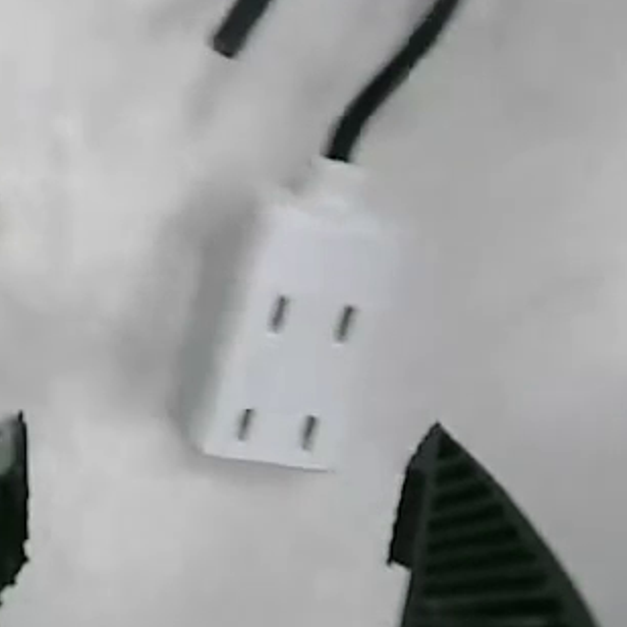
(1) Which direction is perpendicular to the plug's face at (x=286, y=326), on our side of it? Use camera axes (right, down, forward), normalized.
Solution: [0.24, 0.45, -0.86]
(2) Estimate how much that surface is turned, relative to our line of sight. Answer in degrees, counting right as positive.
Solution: 14
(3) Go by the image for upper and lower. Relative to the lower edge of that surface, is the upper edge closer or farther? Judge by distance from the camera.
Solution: closer
